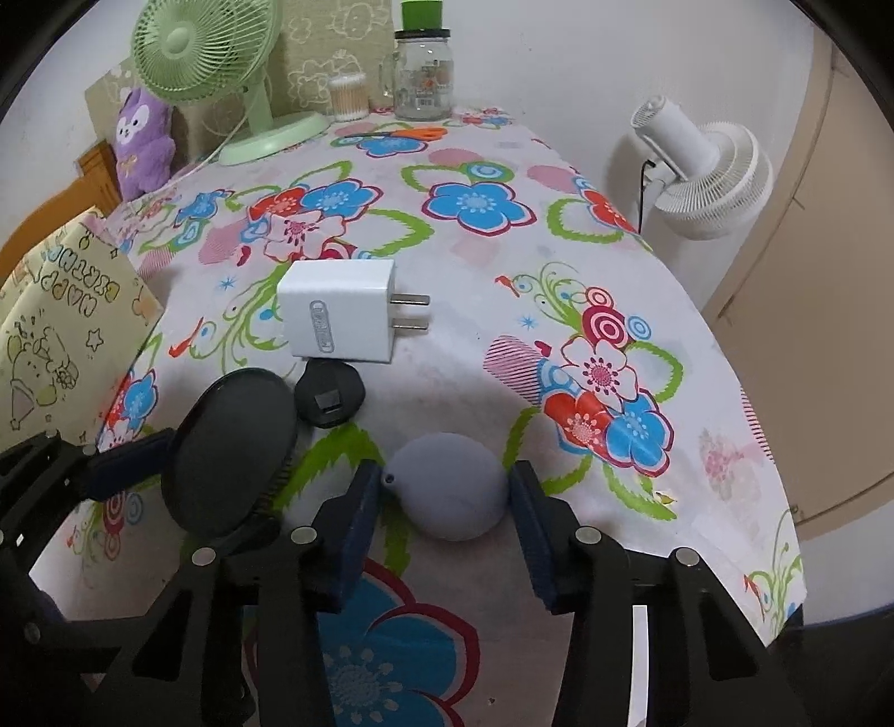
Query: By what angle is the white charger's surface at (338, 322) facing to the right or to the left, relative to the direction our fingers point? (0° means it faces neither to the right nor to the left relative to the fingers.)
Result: 0°
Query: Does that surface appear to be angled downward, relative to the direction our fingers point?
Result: yes
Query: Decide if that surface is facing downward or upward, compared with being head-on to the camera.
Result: downward
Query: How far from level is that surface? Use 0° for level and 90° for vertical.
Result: 80°
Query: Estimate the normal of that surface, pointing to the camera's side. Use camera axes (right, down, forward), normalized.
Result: (0.00, 0.71, -0.70)
